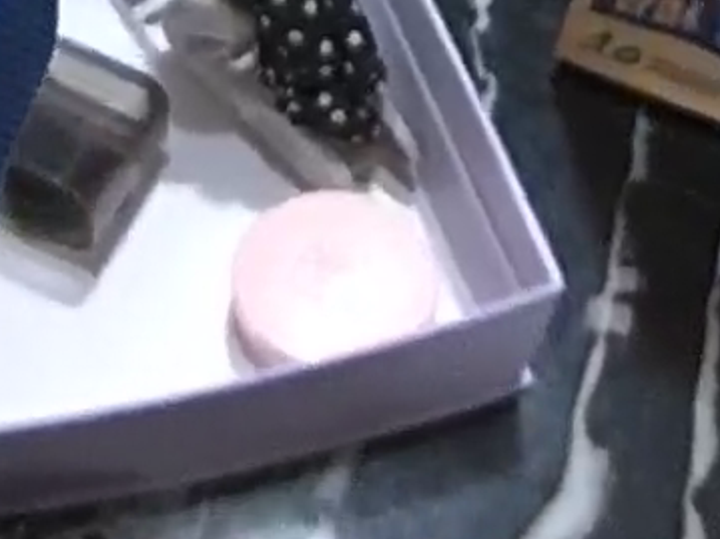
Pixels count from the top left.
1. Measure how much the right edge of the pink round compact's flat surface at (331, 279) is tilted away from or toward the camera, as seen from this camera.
away by 1°
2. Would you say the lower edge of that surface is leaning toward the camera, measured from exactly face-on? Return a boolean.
true
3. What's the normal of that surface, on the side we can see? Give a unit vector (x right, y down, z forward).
[0.03, -0.41, -0.91]
